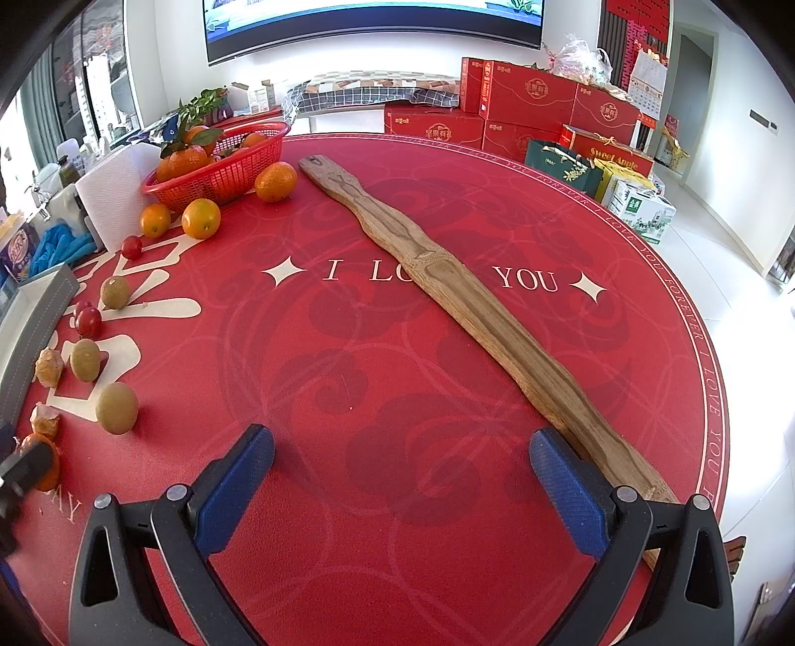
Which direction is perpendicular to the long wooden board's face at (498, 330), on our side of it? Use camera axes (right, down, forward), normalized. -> (0.00, -0.64, -0.77)
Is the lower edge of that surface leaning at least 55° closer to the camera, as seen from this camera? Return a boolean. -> false
